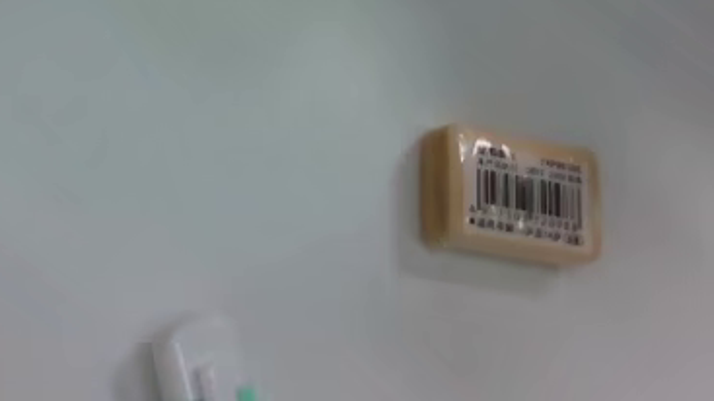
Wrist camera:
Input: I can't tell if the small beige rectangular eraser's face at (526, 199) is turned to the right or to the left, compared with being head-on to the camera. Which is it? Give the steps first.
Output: Normal (right, down, forward): [0.42, -0.14, -0.90]
Result: Right.
